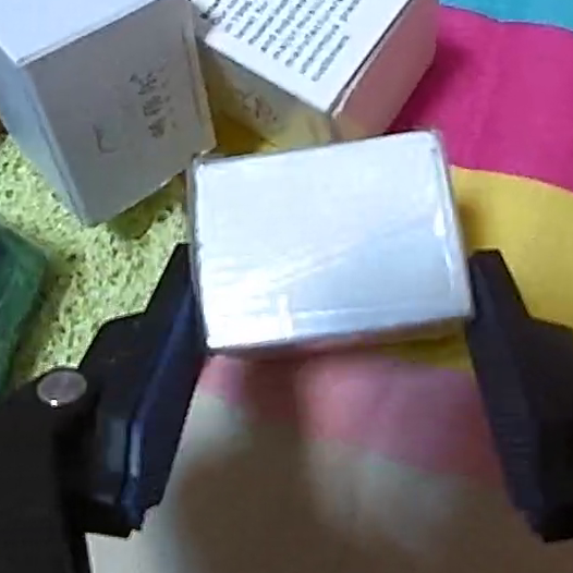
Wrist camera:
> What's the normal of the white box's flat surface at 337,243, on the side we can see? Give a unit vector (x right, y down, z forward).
[-0.16, -0.13, -0.98]
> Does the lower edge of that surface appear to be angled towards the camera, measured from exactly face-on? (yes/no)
yes
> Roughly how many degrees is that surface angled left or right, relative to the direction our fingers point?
7° left
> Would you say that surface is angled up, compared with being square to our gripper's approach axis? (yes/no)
yes
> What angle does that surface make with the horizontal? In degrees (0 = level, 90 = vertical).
5°
